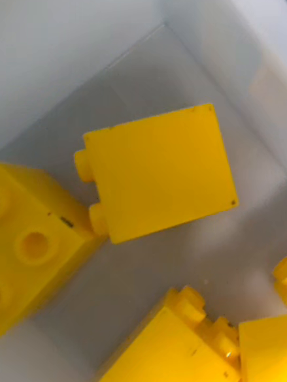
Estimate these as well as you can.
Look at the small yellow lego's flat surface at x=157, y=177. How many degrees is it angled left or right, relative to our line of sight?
left by 6 deg
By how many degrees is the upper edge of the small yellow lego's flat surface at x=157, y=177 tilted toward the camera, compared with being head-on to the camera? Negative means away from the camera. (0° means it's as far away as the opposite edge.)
-3
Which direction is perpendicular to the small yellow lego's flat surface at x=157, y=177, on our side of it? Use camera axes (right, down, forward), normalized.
(-0.14, -0.02, -0.99)
